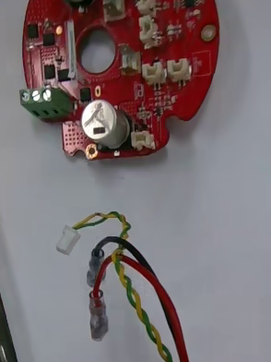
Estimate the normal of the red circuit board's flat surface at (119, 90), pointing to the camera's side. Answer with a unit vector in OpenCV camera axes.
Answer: x=-0.36, y=-0.13, z=-0.92
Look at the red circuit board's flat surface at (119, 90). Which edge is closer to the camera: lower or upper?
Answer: the lower edge
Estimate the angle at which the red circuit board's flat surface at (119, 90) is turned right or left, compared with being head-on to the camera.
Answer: 24 degrees left
